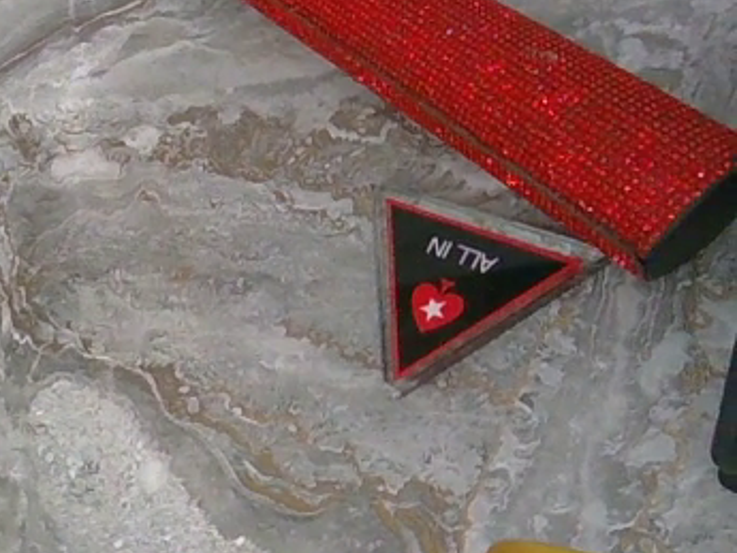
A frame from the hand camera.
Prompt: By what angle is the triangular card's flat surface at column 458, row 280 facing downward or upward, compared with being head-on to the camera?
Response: Up by 16 deg

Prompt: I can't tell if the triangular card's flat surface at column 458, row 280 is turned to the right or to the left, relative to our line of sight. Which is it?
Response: Left

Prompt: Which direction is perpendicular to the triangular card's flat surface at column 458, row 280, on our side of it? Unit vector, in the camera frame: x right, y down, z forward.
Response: x=-0.34, y=-0.27, z=-0.90

